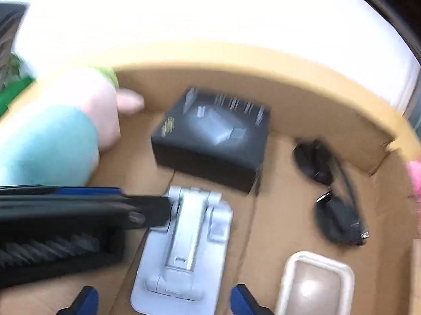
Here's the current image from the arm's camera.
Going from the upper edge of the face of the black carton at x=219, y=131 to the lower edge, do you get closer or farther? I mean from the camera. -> closer
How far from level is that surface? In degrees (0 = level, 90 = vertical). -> 3°
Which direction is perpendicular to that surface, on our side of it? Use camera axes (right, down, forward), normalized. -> [0.06, -0.64, -0.76]
